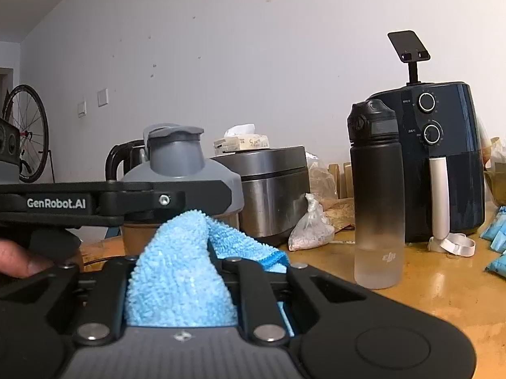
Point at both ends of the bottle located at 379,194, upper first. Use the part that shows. 368,99 and 377,289
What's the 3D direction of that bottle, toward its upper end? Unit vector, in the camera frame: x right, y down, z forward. [-0.11, -0.99, -0.11]
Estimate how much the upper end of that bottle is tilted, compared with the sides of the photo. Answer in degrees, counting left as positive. 3
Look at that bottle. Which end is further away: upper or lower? Lower.
